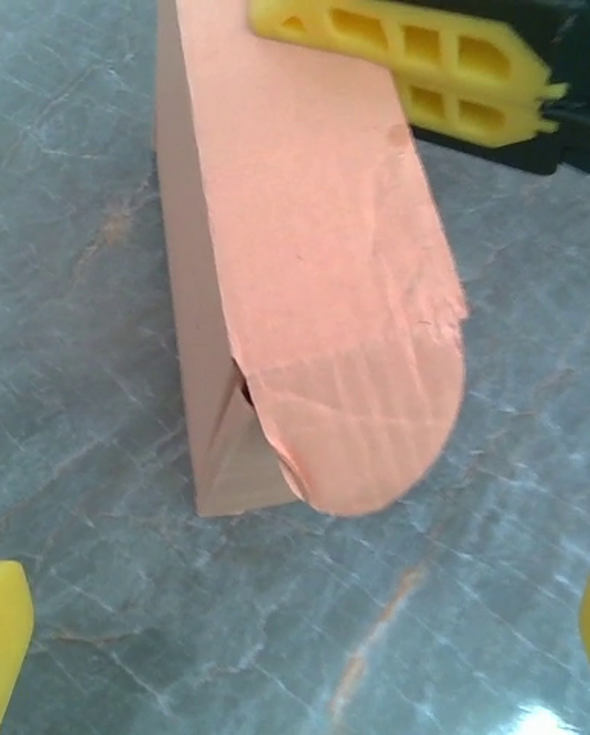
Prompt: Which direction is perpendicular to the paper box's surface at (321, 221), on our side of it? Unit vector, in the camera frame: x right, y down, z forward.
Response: x=-0.13, y=-0.33, z=-0.94

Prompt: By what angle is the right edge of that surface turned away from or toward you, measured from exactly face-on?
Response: 6 degrees toward

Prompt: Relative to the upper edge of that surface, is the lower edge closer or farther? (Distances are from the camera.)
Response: Closer

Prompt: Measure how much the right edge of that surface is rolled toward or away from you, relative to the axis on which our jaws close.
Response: 6 degrees toward

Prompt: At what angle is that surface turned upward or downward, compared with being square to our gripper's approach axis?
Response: 45 degrees up

